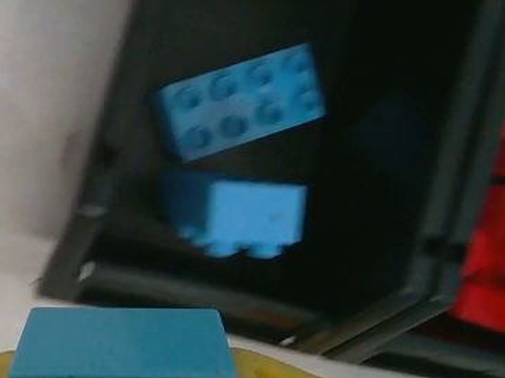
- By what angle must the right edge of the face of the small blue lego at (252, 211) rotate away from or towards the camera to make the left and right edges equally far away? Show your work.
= Normal (right, down, forward): (0.44, 0.09, -0.90)
Result: turn it towards the camera by 26°
